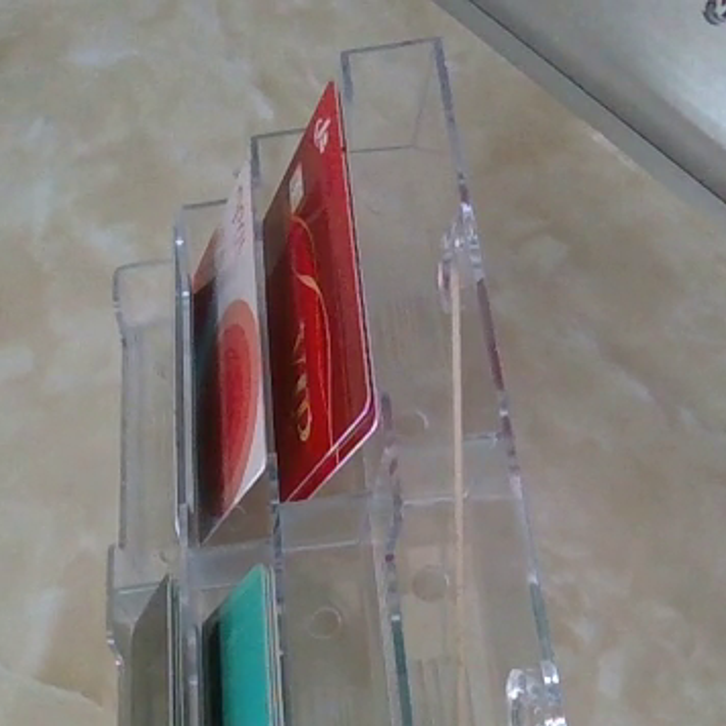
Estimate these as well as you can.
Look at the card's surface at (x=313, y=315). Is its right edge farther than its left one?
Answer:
No
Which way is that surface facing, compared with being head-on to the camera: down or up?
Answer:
Up
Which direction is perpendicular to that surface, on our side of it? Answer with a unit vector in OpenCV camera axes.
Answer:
[-0.88, -0.18, -0.44]
